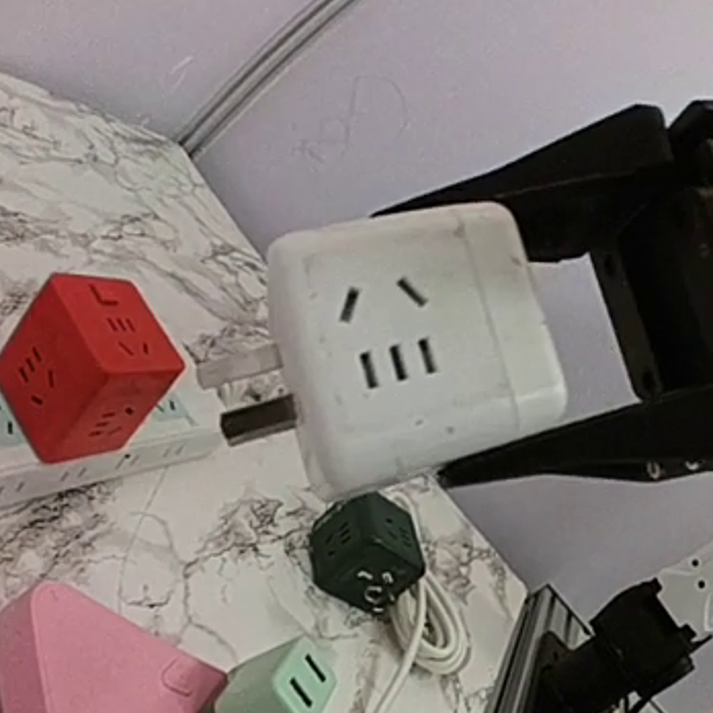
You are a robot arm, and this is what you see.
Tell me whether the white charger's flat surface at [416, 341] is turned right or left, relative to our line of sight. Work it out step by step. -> Normal (right, down, forward): [0.11, -0.27, -0.96]
Result: right
